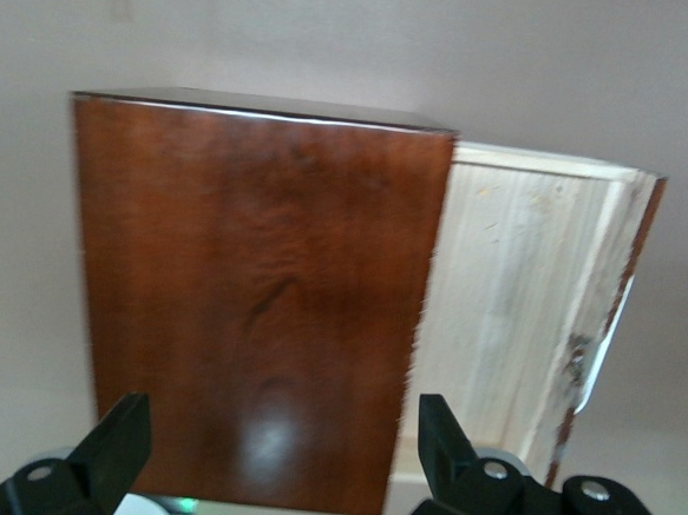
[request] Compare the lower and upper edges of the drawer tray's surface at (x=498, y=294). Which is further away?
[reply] lower
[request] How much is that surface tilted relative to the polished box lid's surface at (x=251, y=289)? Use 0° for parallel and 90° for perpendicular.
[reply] 4 deg
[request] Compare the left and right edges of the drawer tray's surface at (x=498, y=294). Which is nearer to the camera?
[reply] left
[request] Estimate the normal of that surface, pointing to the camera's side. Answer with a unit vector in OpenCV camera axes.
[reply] (0.09, 0.36, -0.93)
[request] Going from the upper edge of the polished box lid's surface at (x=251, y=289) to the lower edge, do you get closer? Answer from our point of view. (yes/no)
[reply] no
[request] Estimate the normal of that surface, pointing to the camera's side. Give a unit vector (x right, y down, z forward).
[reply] (0.02, 0.36, -0.93)
